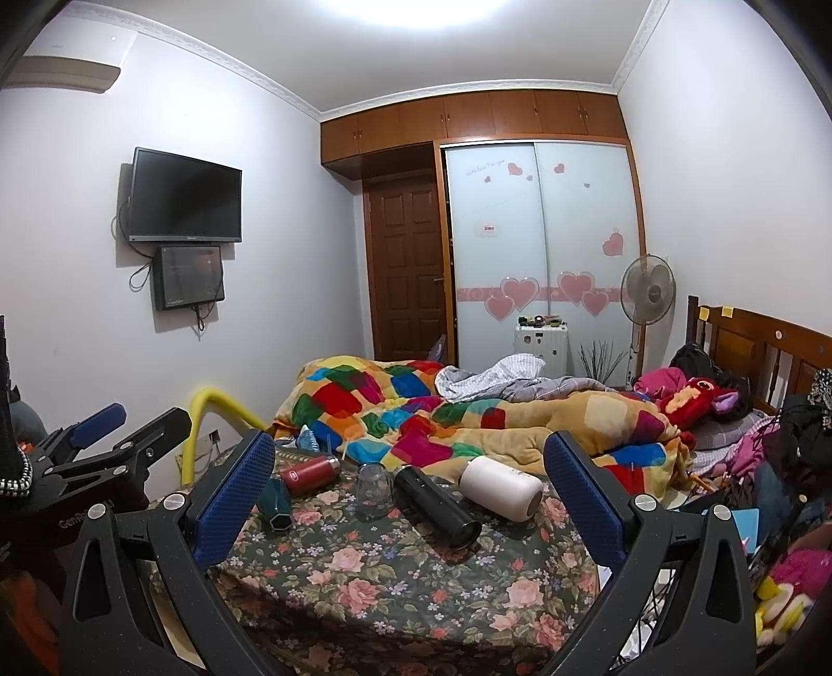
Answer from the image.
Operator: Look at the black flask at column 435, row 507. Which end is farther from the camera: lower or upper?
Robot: upper
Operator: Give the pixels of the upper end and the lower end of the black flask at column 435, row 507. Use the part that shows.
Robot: column 399, row 469 and column 472, row 543
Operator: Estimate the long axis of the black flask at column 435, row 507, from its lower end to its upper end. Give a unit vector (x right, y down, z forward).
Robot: x=-0.49, y=-0.18, z=0.85
